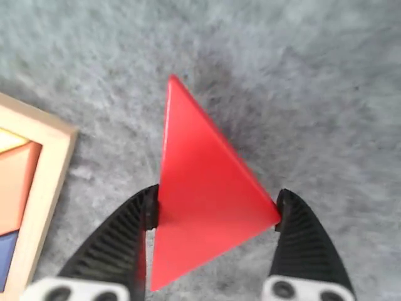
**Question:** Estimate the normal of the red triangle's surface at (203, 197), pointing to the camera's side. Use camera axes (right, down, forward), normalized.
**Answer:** x=-0.08, y=0.44, z=-0.89

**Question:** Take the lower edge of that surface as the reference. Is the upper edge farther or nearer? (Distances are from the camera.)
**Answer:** nearer

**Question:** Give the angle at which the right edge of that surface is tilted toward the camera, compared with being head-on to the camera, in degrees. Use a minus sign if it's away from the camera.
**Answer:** 5

